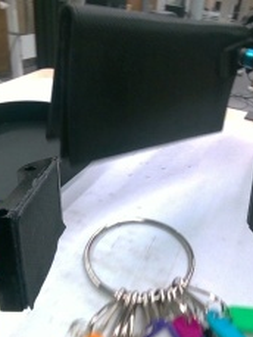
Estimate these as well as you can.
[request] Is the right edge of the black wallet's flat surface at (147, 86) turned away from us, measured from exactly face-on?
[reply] Yes
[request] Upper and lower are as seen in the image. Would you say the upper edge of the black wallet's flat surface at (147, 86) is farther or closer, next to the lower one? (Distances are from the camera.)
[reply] Closer
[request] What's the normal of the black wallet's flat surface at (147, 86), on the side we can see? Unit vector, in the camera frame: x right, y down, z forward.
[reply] [0.61, 0.34, -0.72]
